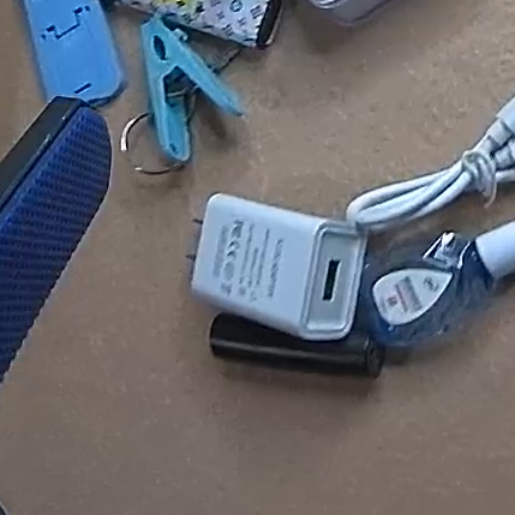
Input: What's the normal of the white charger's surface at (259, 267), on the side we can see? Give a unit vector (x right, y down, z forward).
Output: x=-0.68, y=-0.08, z=-0.73
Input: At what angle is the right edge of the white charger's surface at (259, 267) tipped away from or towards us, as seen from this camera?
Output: 43 deg towards
